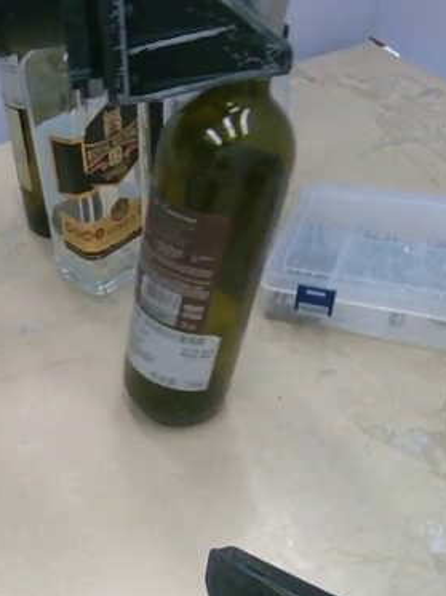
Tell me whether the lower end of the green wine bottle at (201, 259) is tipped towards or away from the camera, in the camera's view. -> away
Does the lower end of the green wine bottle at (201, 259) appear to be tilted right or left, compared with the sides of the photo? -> left
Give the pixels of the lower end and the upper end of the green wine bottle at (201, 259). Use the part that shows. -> (168, 424) and (238, 77)
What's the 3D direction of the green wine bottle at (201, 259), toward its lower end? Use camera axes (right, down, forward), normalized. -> x=-0.17, y=0.82, z=0.55
